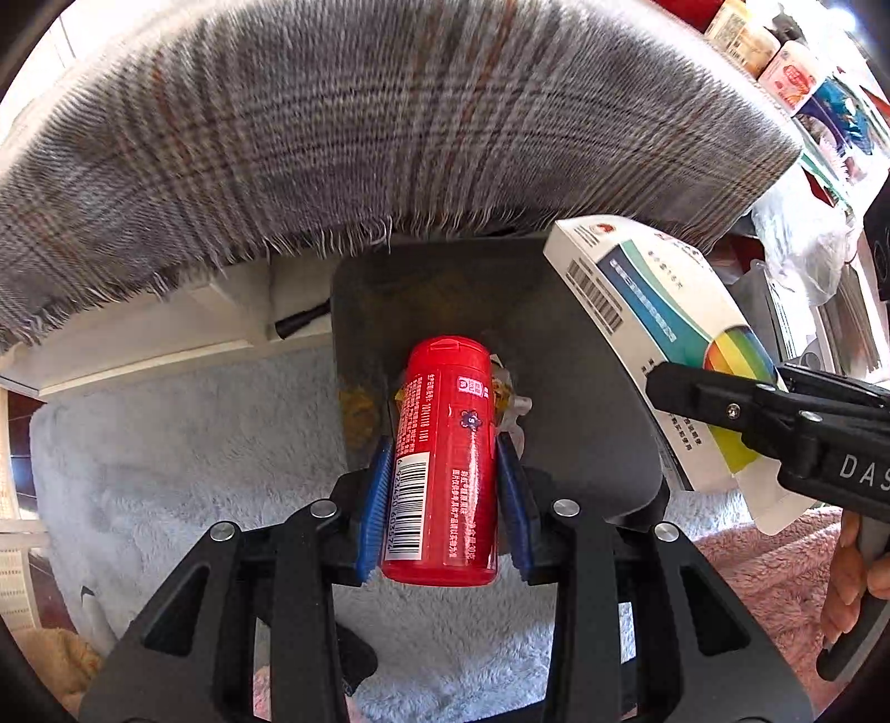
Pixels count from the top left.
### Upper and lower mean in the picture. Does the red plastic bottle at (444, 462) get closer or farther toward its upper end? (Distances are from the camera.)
Farther

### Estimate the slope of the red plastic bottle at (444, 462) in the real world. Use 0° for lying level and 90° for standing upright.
31 deg

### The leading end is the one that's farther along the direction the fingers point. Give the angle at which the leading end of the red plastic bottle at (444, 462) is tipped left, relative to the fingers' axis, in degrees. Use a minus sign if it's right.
-4

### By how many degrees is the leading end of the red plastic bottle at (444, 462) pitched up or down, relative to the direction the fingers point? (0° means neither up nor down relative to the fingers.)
Up by 30 deg

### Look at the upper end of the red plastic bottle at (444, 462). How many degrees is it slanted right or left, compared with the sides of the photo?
Right by 4 deg

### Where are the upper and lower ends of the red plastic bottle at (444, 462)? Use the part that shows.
(453, 336) and (435, 586)

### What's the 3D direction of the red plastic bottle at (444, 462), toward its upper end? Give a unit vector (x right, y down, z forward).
[0.06, -0.72, 0.69]

